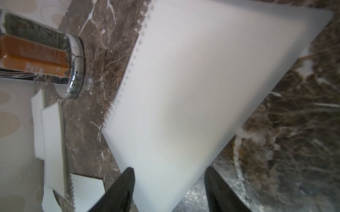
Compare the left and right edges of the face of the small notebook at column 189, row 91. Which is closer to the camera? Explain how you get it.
Normal (right, down, forward): x=-0.54, y=0.02, z=-0.84
Result: right

